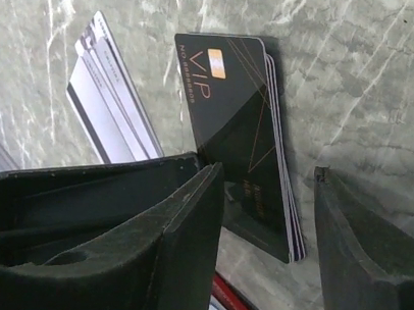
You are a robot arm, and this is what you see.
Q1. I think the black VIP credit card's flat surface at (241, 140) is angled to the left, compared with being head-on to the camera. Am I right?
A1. yes

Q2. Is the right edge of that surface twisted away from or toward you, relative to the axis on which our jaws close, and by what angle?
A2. toward me by 44°

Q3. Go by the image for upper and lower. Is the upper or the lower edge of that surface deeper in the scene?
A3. the lower edge

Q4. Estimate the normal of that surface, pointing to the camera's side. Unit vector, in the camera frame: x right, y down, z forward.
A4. [-0.80, 0.37, -0.47]

